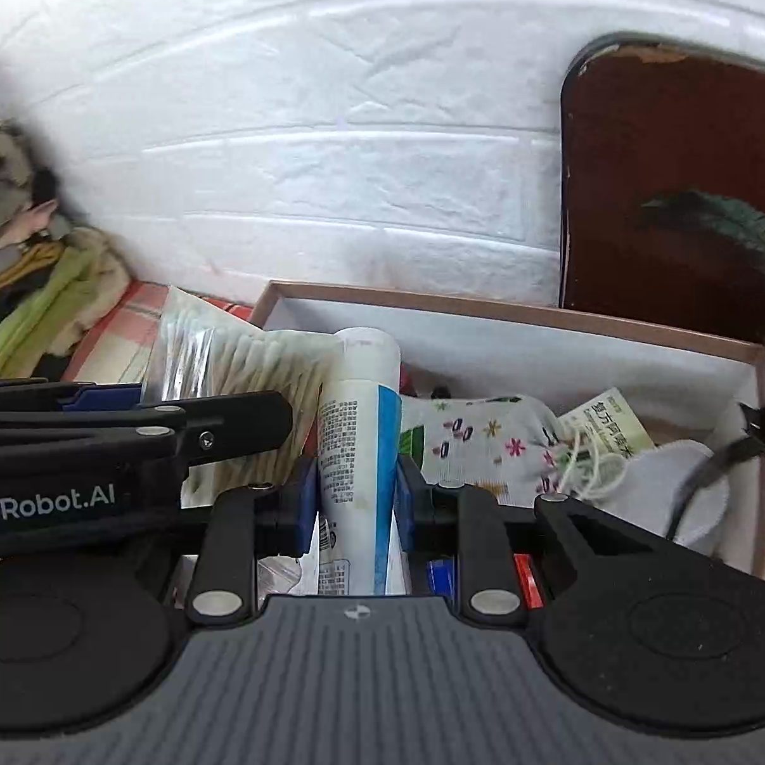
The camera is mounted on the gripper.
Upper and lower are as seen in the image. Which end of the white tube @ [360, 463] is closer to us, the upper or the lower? lower
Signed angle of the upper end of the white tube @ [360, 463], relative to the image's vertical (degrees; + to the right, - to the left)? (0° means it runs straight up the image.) 3
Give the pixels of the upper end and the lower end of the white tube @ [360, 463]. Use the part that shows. [367, 328] and [352, 597]
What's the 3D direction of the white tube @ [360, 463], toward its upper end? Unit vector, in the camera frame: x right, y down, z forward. x=0.04, y=-0.95, z=0.32
